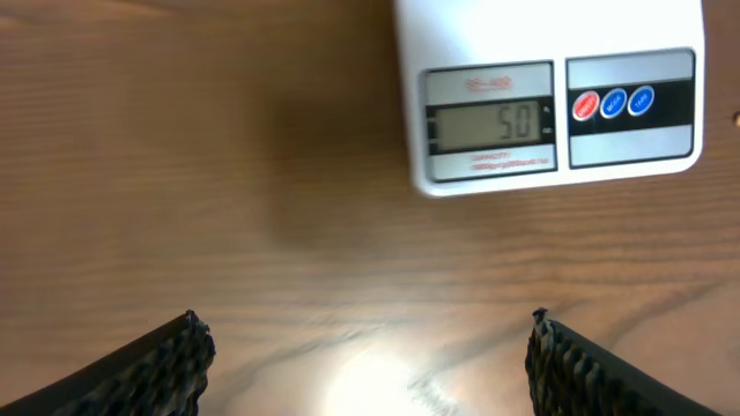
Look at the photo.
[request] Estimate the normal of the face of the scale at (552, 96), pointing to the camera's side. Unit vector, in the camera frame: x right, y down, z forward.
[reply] [0.05, 0.11, -0.99]
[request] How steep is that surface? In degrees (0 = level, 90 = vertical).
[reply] 6°
